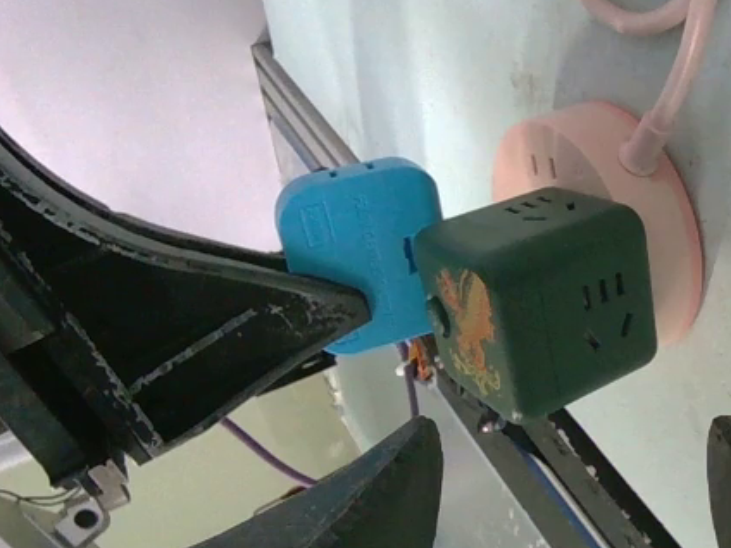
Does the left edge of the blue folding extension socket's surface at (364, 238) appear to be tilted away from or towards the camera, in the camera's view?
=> Towards the camera
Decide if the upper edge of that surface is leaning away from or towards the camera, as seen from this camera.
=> Towards the camera
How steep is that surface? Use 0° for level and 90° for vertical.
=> 81°
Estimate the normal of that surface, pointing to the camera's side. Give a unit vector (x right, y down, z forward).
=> (0.19, 0.29, -0.94)
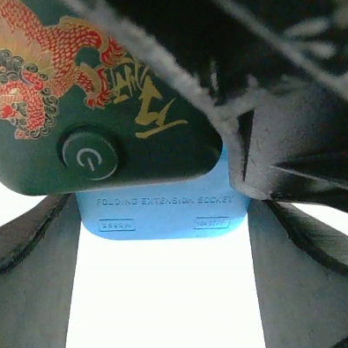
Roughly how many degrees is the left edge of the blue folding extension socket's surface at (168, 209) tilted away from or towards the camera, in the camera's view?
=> Towards the camera by 4°
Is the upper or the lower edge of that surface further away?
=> The lower edge
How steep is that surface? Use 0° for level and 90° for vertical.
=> 7°
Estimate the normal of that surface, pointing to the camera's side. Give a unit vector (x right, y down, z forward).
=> (0.06, 0.66, -0.75)
